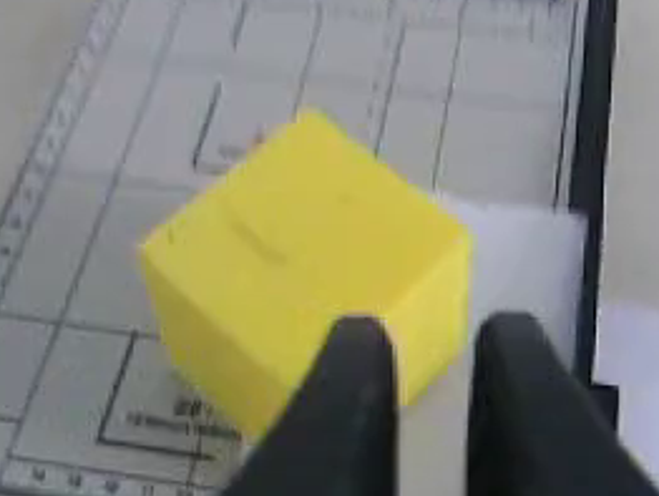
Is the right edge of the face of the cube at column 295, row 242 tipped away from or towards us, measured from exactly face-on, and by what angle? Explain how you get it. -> Normal (right, down, forward): (-0.06, -0.52, -0.85)
Result: 5 deg towards us.
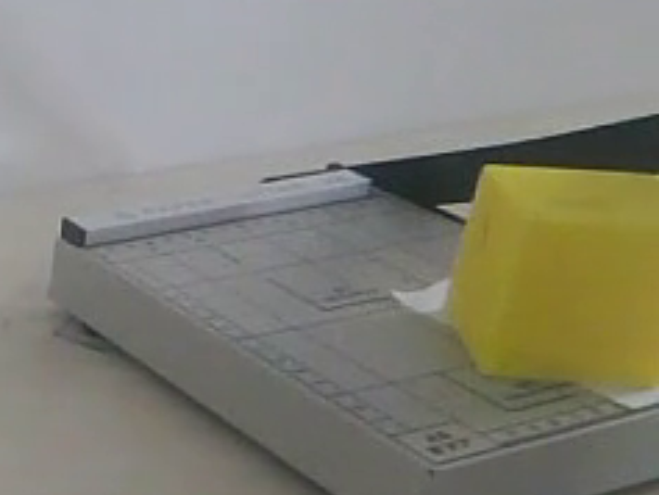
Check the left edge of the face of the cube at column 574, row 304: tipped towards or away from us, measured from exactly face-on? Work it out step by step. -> Normal (right, down, forward): (0.15, 0.38, -0.91)
Result: Towards us.
